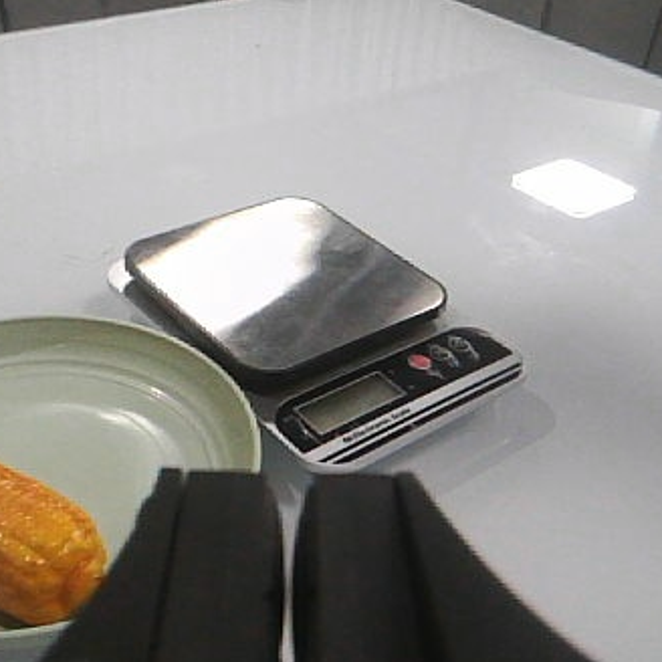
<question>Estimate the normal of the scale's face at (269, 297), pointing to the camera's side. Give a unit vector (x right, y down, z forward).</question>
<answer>x=0.09, y=-0.81, z=-0.57</answer>
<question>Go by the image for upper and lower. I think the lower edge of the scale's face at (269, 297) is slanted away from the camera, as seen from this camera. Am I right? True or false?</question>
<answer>False.</answer>
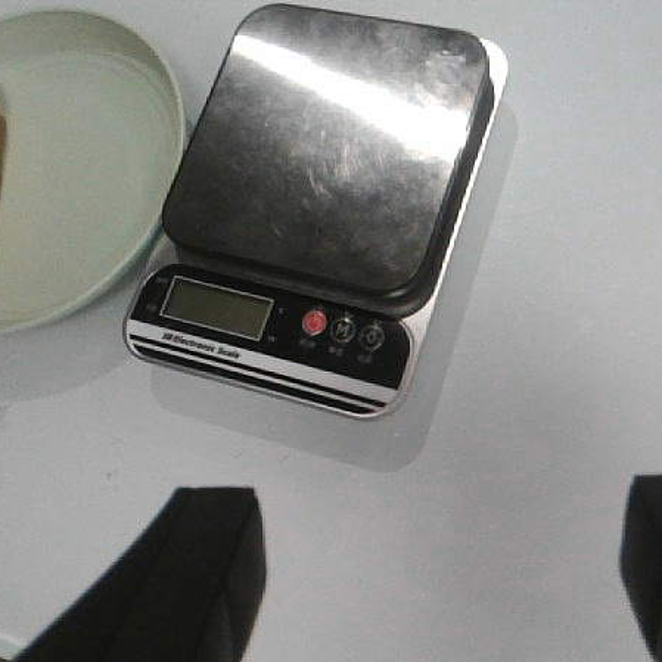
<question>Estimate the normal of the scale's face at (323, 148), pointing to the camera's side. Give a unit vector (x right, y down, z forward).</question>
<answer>x=-0.28, y=-0.30, z=-0.91</answer>
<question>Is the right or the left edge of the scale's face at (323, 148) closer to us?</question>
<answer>The right edge.</answer>
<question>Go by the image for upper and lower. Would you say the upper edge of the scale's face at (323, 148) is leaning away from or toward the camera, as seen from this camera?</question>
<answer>Away from the camera.</answer>
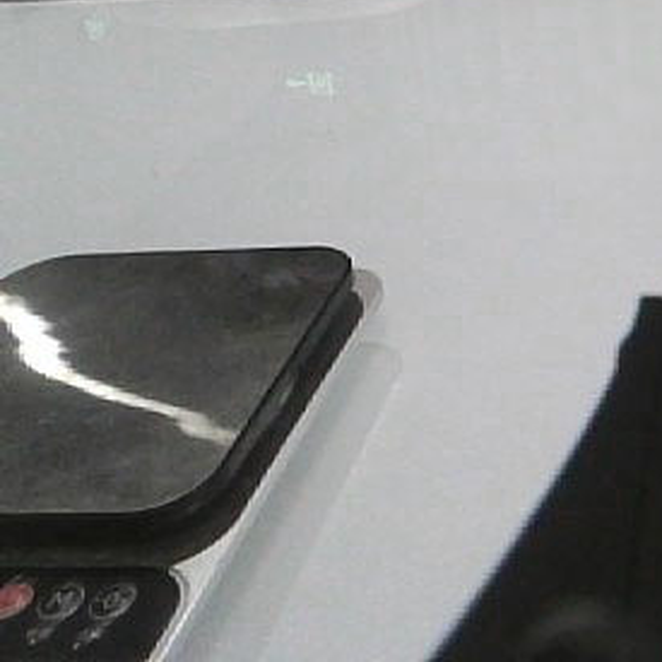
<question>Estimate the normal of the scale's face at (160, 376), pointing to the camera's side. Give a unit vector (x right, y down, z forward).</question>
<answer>x=-0.22, y=-0.82, z=-0.53</answer>
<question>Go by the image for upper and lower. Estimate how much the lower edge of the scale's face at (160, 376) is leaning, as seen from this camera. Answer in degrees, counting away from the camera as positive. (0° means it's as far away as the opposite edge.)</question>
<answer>-57</answer>
